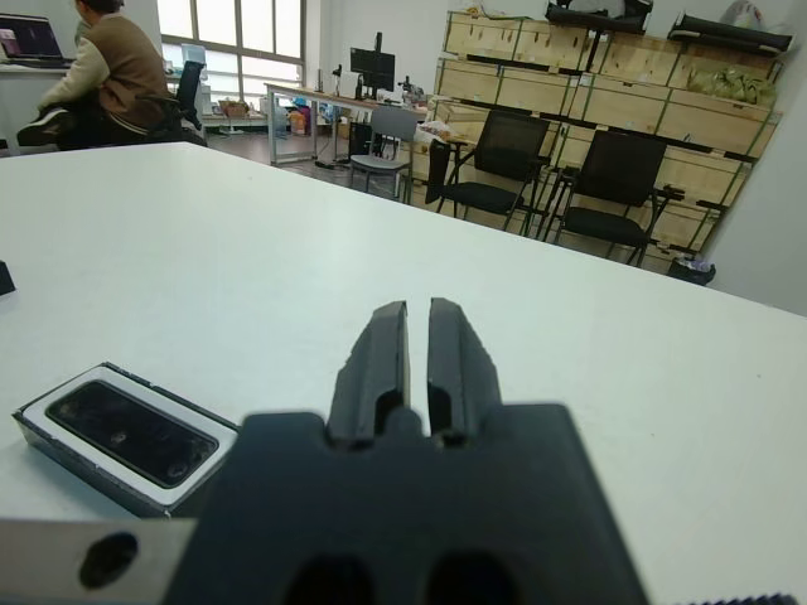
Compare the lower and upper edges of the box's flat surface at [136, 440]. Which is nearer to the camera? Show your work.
Normal (right, down, forward): x=0.14, y=-0.87, z=-0.47
Result: the lower edge
